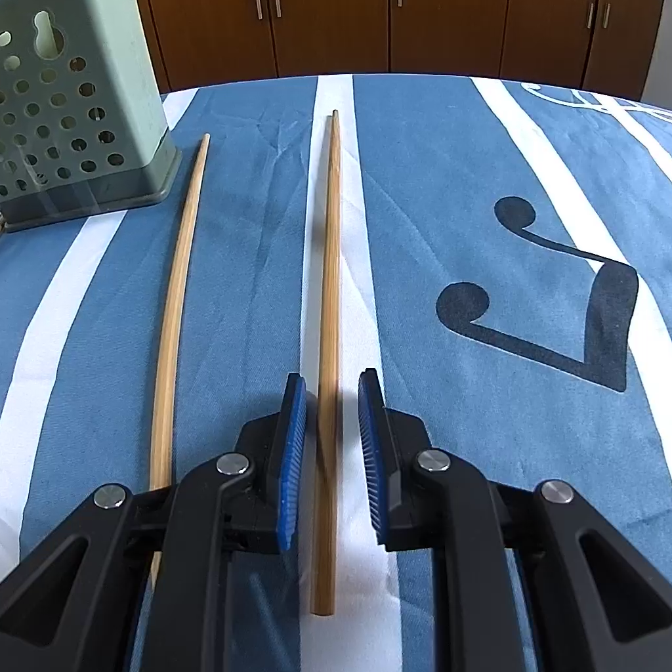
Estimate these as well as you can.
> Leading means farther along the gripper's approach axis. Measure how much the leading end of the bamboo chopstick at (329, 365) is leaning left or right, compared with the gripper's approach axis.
right by 1°
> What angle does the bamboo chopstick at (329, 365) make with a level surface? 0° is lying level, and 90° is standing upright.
1°
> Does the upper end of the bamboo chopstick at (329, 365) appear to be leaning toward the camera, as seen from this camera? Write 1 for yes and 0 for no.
0
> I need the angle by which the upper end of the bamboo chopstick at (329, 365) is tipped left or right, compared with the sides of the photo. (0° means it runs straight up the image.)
right by 1°
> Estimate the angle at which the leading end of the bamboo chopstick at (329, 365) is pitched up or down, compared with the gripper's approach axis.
up by 36°
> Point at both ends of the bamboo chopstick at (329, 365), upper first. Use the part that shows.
(336, 110) and (323, 615)
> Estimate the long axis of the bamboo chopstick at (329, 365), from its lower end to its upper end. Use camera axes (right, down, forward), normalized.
x=0.01, y=-0.85, z=0.53
